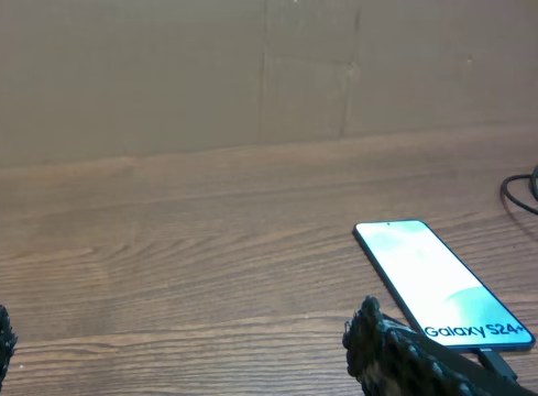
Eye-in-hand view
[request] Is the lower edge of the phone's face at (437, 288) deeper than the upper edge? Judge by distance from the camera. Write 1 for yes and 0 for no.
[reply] 0
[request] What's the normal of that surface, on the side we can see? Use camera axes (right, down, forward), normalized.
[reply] x=0.02, y=-0.86, z=-0.52
